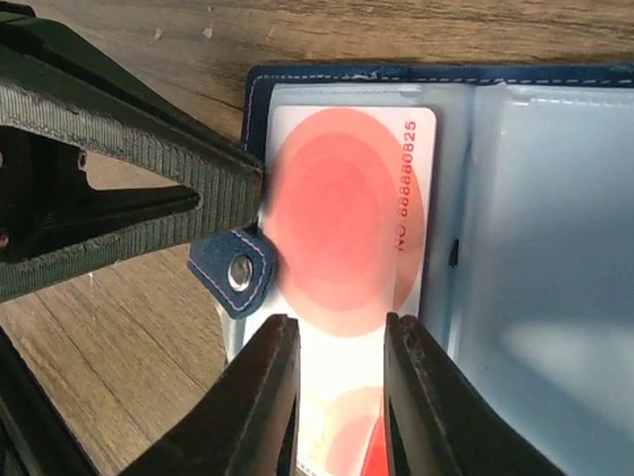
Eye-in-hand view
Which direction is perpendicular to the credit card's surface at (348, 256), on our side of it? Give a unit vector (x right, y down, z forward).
(-0.69, 0.09, -0.72)
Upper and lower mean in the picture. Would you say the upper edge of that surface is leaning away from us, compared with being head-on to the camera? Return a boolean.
false
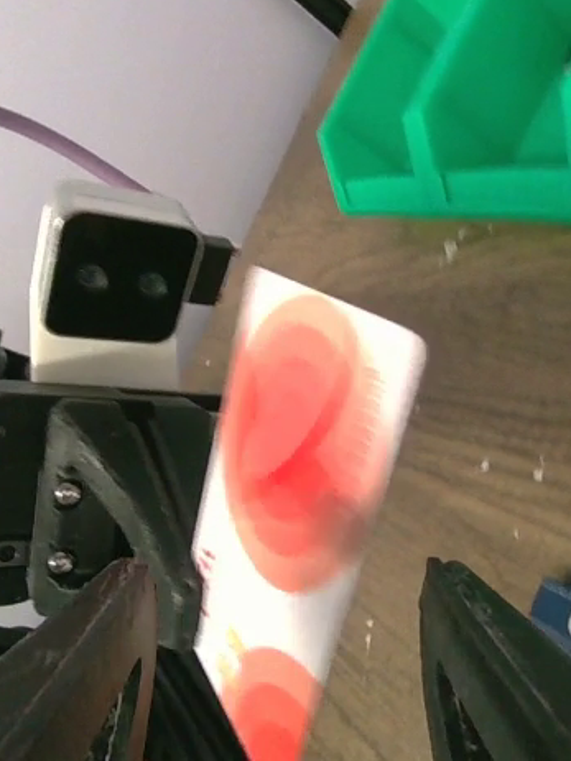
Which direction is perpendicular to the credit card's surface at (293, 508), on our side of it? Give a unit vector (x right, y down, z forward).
(-0.81, -0.10, -0.58)
